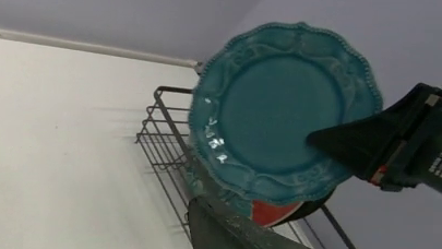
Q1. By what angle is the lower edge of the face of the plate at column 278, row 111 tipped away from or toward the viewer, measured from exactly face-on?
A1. Toward the viewer by 6°

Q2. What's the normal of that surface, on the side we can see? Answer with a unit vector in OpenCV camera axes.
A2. x=-0.25, y=-0.08, z=-0.96

